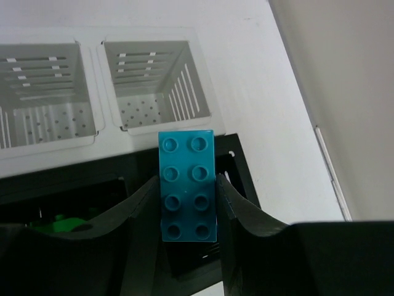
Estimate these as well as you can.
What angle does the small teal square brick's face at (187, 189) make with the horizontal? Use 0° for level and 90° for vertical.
26 deg
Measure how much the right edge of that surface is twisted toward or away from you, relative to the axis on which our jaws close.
0 deg
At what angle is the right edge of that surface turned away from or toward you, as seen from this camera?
toward by 3 deg
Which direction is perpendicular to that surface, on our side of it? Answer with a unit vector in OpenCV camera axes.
x=-0.02, y=-0.02, z=-1.00
